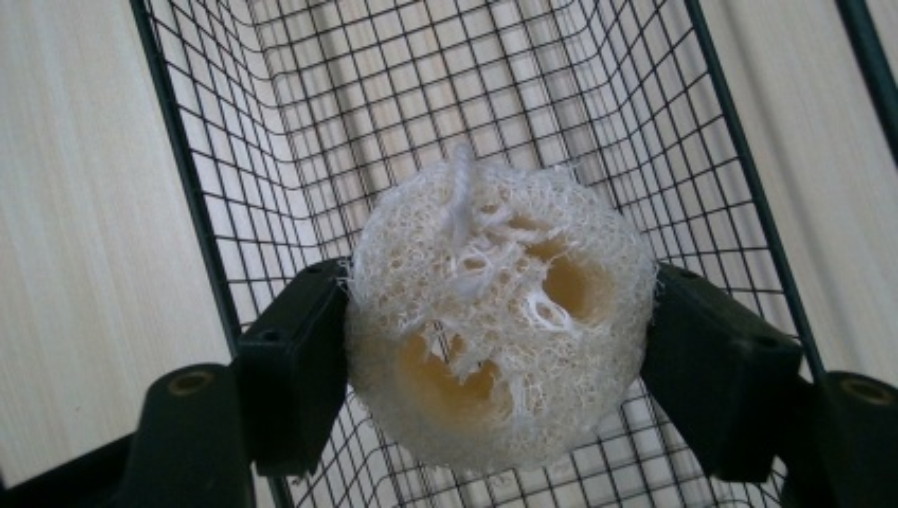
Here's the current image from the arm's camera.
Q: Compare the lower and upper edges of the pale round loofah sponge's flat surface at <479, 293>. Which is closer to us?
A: upper
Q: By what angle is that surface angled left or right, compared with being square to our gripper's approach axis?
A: 1° right
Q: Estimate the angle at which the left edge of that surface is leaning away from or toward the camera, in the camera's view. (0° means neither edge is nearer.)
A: 5° toward
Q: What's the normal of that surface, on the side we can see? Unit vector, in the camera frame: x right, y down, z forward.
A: (0.02, 0.19, -0.98)
